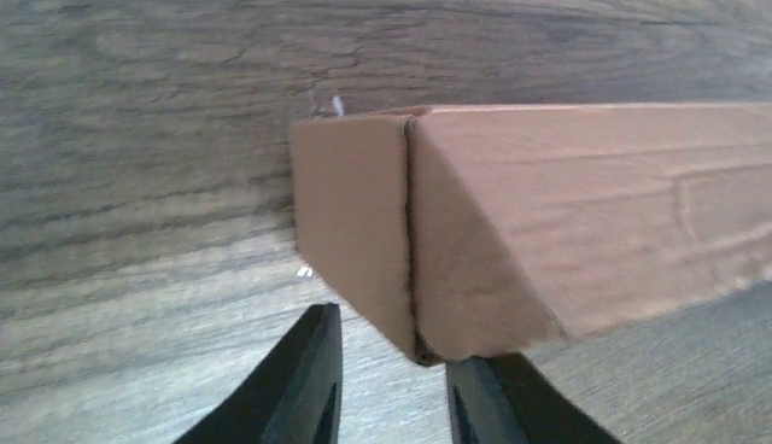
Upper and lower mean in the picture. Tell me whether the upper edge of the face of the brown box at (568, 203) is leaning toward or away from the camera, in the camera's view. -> away from the camera
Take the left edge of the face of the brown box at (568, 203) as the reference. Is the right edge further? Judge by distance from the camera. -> yes
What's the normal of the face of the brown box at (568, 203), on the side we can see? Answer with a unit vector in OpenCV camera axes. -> x=0.35, y=-0.53, z=-0.77
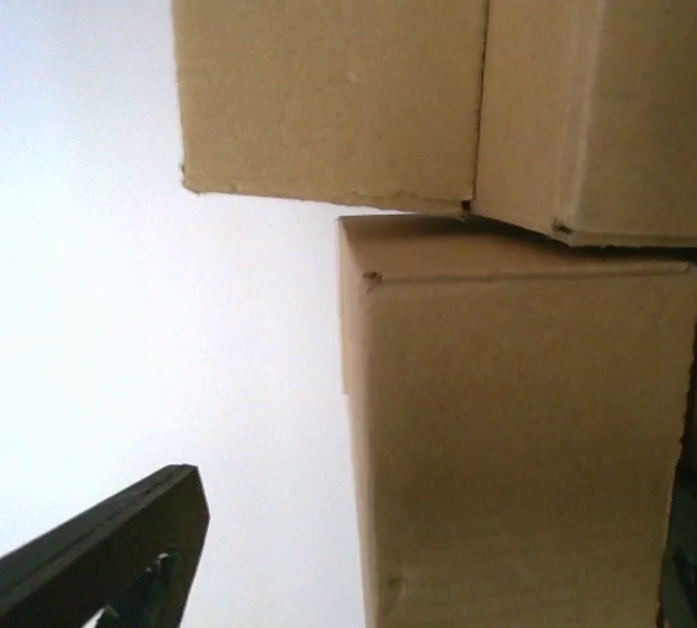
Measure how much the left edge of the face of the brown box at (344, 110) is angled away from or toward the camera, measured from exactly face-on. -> toward the camera by 6 degrees
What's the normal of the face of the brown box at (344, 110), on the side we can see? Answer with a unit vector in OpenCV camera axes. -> x=0.11, y=0.33, z=-0.94
